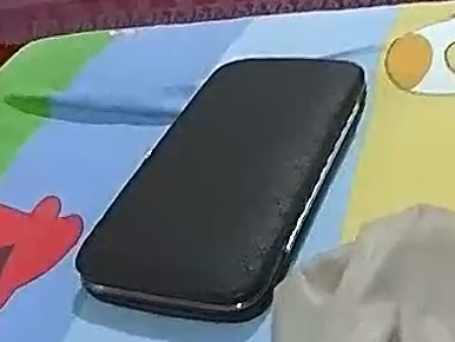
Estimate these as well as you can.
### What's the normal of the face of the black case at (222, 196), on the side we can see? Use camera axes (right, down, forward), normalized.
x=-0.22, y=-0.78, z=-0.59

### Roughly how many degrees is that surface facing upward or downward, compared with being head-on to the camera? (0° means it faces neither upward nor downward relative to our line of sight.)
51° up

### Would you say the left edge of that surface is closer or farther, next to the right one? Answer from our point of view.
Farther

